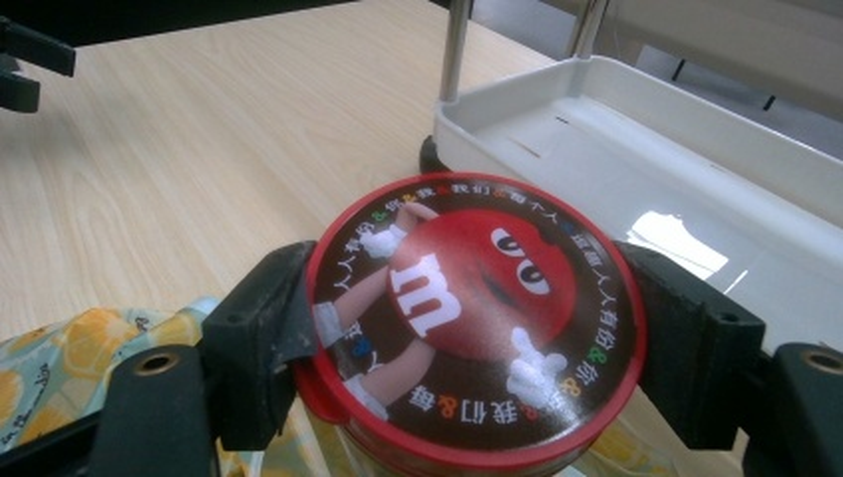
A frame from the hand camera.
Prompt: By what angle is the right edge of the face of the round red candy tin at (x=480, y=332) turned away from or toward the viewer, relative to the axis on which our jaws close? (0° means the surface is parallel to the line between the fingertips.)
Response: 2° away.

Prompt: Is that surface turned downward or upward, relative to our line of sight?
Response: Up.

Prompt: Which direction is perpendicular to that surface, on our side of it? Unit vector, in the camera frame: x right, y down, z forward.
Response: [0.05, -0.60, -0.80]

